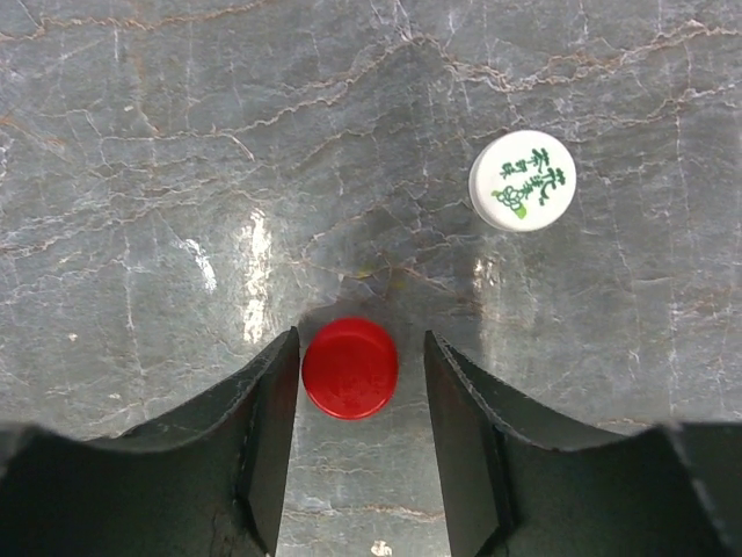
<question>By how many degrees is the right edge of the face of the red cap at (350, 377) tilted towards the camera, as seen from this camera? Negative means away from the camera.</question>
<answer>7</answer>
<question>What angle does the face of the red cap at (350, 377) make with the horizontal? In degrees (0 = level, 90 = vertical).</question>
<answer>1 deg</answer>
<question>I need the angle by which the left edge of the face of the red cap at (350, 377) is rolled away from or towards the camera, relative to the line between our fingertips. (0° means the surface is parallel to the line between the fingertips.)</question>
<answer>5 deg away</answer>
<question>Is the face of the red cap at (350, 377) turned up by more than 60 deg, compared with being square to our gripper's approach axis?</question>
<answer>no</answer>
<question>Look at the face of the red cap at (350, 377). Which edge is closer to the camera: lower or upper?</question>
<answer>upper</answer>
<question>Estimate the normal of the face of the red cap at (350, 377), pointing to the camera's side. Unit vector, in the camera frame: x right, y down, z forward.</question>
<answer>(-0.07, 0.11, -0.99)</answer>
